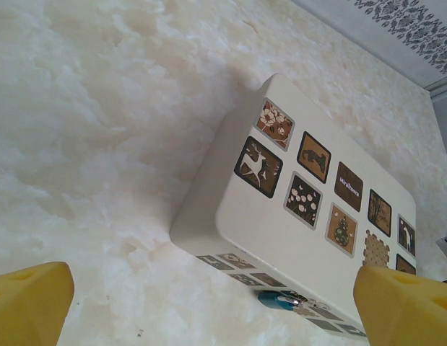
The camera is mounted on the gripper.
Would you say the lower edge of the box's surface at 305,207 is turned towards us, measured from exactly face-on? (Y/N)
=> Y
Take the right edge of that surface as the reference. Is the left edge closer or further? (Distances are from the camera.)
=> Closer.
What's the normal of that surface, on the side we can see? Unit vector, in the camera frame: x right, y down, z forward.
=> x=0.54, y=-0.29, z=-0.79
